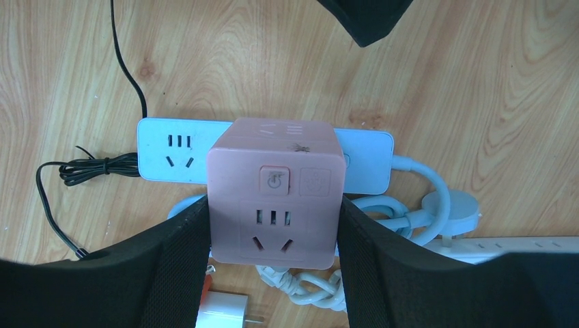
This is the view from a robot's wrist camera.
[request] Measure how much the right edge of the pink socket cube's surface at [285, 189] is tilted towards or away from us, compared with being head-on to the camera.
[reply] 3 degrees towards.
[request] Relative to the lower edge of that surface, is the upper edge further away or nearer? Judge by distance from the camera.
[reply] Nearer.
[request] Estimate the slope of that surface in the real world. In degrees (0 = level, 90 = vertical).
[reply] 2 degrees.
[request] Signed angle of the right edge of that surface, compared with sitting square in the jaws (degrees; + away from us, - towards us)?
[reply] -3
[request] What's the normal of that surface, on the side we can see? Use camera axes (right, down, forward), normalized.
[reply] [-0.04, 0.19, -0.98]
